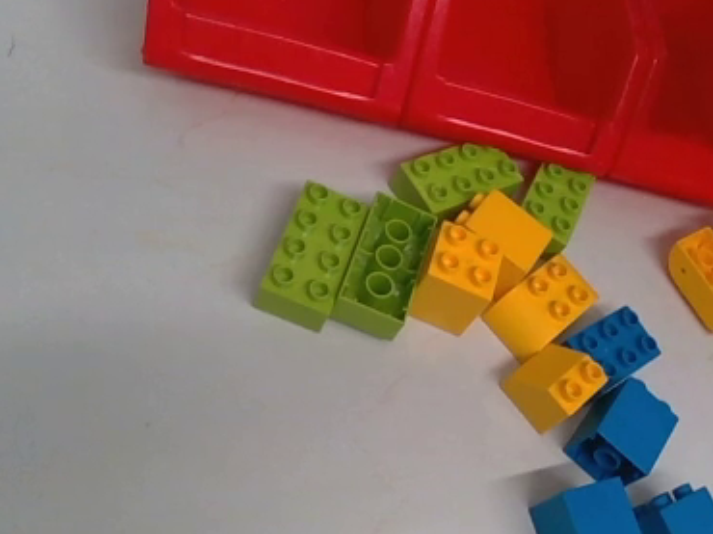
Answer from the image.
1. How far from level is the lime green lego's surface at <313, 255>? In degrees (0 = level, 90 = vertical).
2°
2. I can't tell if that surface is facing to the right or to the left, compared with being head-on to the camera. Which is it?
Right
